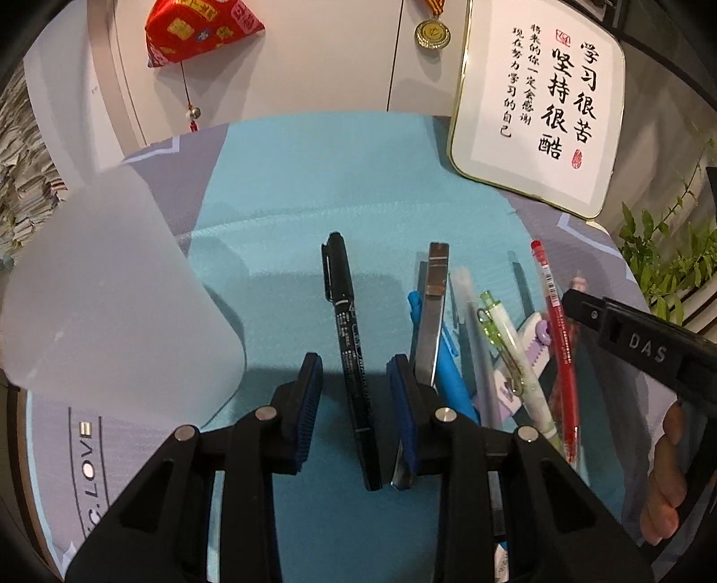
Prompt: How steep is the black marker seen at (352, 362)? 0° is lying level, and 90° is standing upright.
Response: 2 deg

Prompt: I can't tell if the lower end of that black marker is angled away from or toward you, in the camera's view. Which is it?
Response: toward me

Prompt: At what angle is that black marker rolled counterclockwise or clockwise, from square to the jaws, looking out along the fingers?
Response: 13 deg counterclockwise

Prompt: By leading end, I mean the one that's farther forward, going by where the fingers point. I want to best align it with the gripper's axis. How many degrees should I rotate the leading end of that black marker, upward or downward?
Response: turn it 46 deg downward

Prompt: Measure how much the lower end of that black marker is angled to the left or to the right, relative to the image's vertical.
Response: 9 deg to the right

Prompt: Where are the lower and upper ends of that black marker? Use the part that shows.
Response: (374, 490) and (332, 232)

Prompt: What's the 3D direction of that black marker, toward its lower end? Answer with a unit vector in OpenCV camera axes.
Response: [0.16, 0.87, -0.47]

